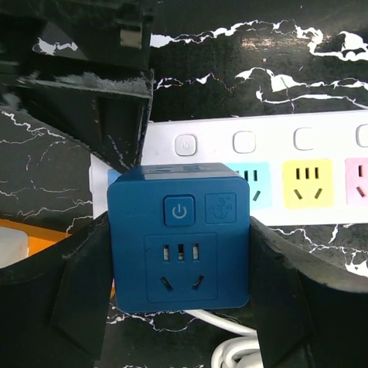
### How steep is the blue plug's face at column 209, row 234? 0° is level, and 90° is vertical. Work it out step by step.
Normal (right, down, forward): [0.02, 0.13, -0.99]
Up: [-0.12, 0.00, -0.99]
Result: 11 deg

